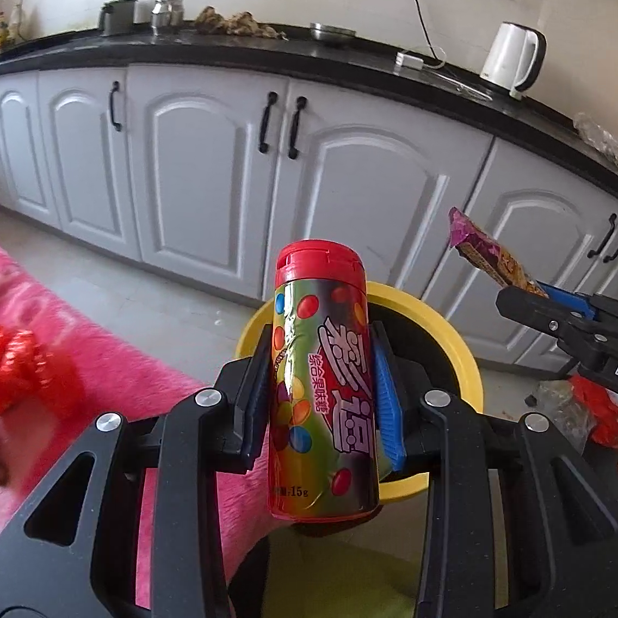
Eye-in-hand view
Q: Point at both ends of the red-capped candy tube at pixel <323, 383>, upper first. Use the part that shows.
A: <324, 240> and <322, 524>
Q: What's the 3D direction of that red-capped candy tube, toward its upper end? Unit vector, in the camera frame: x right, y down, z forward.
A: x=0.02, y=-0.91, z=0.41
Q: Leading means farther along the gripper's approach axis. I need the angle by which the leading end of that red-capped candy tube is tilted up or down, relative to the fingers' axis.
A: 42° up
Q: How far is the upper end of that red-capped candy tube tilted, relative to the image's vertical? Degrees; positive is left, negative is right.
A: 0
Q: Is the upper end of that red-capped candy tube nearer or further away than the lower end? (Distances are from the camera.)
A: further away
